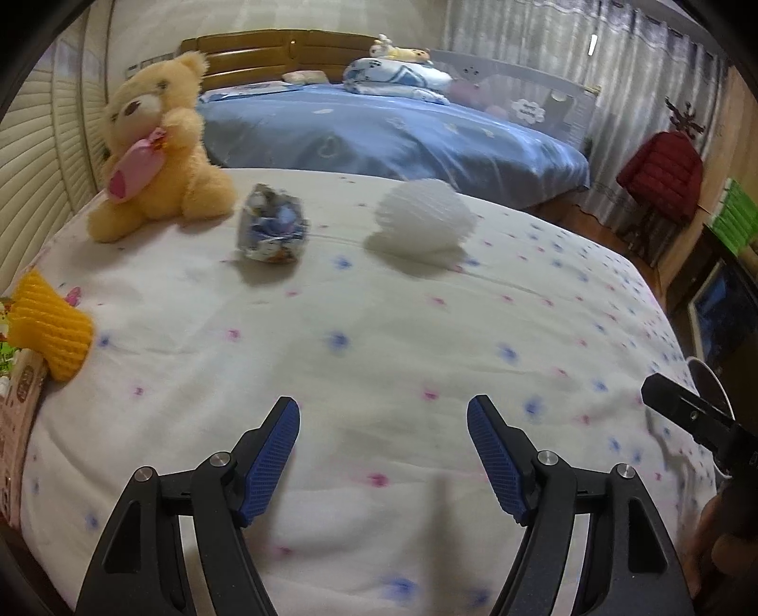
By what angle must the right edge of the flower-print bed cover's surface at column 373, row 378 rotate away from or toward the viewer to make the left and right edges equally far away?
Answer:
turn it toward the viewer by 6 degrees
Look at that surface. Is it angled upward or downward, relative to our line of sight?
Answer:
up
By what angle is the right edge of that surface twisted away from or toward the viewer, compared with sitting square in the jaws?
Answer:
away by 6 degrees
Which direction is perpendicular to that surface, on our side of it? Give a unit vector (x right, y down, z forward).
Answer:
x=0.11, y=-0.69, z=-0.71
